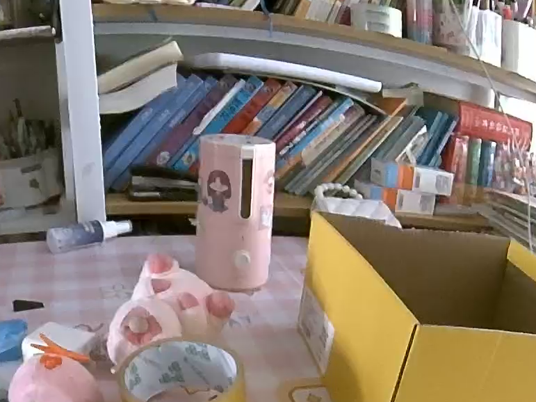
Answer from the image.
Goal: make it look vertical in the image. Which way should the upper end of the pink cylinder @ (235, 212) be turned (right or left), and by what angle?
Turn it 7 deg left.
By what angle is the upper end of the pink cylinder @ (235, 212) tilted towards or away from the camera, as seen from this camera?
15 deg towards.
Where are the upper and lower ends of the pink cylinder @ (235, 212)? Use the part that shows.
(243, 135) and (225, 290)
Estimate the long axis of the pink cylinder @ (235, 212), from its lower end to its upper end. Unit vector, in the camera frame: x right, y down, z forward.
[0.15, -0.96, -0.23]
